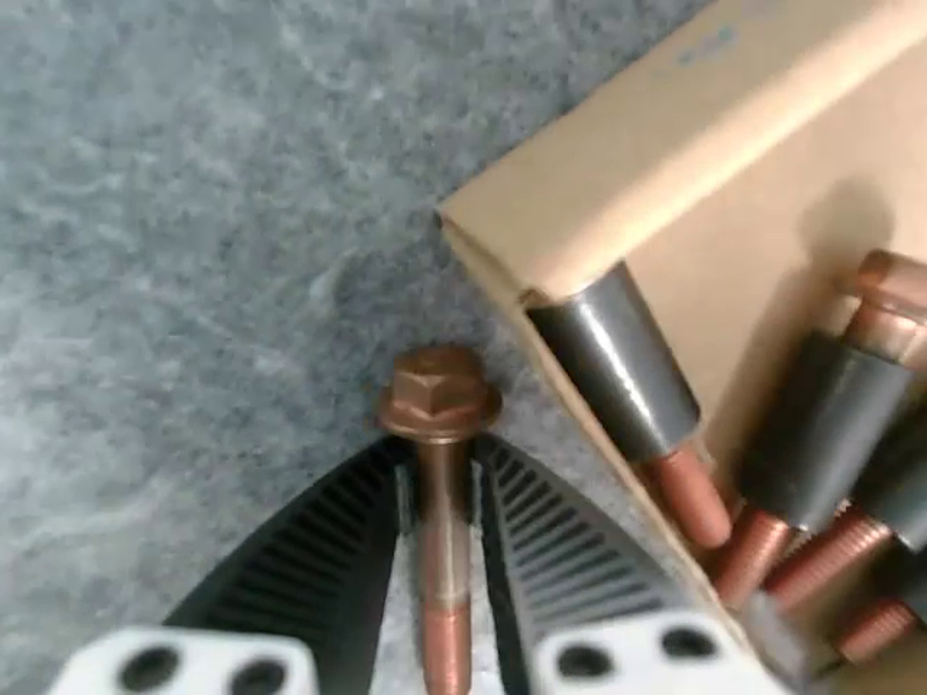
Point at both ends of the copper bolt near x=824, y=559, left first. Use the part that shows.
x=771, y=599 and x=878, y=517
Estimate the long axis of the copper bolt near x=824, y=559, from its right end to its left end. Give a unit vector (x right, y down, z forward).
(-0.68, 0.69, 0.23)
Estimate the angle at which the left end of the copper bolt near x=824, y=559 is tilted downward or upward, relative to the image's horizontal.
37° downward.
